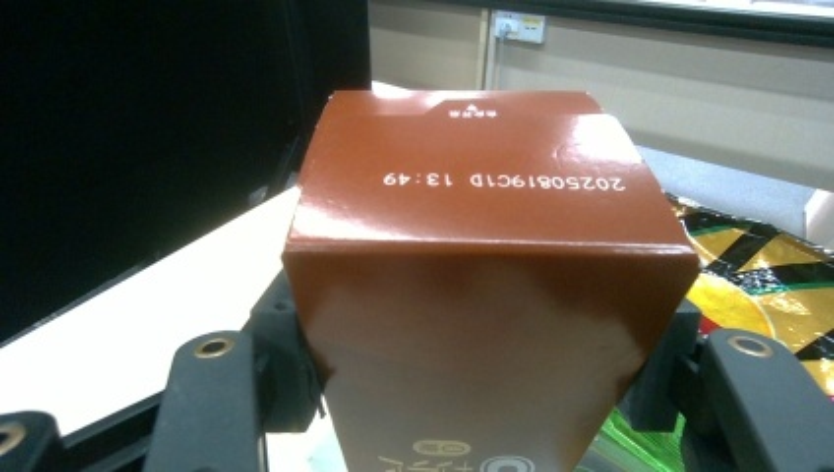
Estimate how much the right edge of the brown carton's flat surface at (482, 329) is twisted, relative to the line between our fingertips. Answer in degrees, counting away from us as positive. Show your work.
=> Normal (right, down, forward): x=-0.02, y=0.64, z=-0.77
Line between the fingertips: x=1.00, y=0.01, z=0.01
Result: -1
